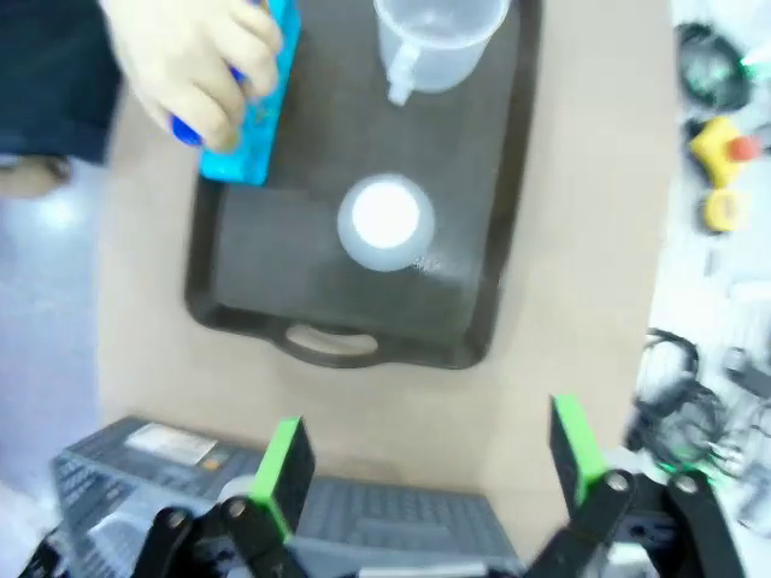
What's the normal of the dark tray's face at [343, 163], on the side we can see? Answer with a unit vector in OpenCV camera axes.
(0.00, 0.13, -0.99)
